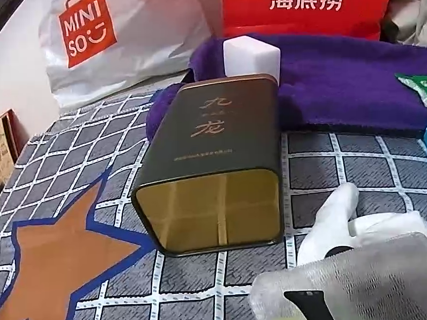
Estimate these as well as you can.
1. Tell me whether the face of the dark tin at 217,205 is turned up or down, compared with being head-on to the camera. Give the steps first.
Normal (right, down, forward): (-0.08, 0.62, -0.78)
Result: down
